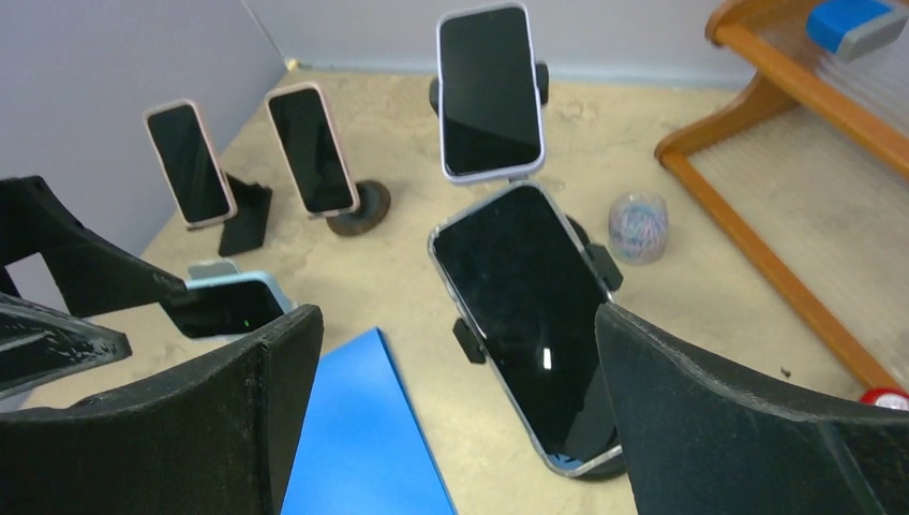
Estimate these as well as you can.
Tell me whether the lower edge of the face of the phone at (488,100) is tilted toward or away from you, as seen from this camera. Toward
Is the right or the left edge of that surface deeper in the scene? Left
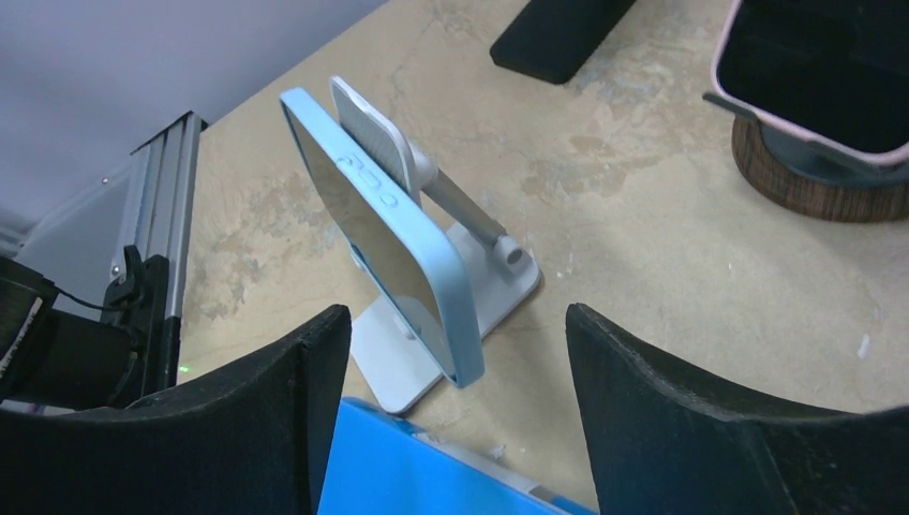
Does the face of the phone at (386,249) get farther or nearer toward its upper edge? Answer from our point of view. Nearer
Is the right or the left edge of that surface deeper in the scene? Left
